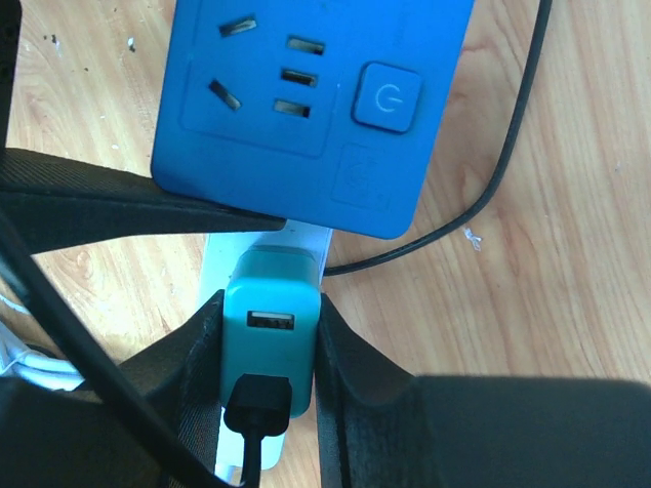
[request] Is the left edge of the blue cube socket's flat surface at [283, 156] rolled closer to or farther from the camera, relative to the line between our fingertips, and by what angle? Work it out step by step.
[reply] Normal (right, down, forward): [0.00, 0.26, -0.97]
Line between the fingertips: [1.00, 0.00, 0.08]
Result: 5° farther from the camera
